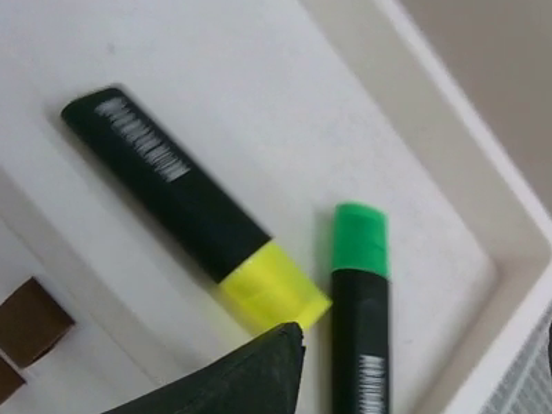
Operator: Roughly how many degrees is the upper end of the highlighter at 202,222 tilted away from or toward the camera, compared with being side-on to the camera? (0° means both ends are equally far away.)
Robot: away from the camera by 8°
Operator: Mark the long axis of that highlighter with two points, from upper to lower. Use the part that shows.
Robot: 86,92 and 302,332
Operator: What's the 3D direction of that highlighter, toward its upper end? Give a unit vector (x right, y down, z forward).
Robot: [-0.64, -0.77, 0.07]
